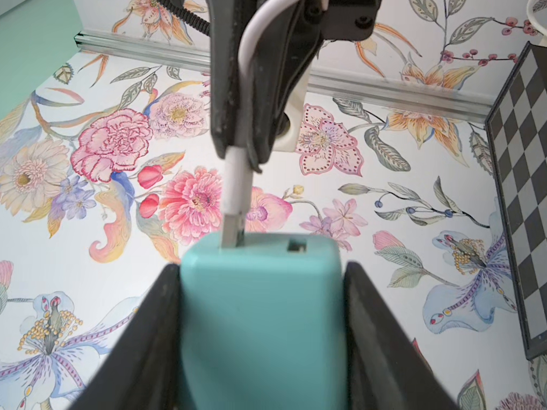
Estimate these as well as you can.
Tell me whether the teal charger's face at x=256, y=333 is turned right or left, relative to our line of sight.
Left

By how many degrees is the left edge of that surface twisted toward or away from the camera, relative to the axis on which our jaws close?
Away by 7 degrees

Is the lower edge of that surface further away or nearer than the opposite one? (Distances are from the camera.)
Further away

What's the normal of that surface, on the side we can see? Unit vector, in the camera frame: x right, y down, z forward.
(-0.11, 0.27, -0.96)

